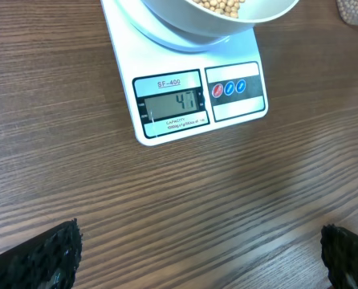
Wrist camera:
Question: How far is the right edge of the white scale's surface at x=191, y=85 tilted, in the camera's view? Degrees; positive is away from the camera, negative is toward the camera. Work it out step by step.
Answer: Normal (right, down, forward): x=0.34, y=0.03, z=-0.94
Result: 23

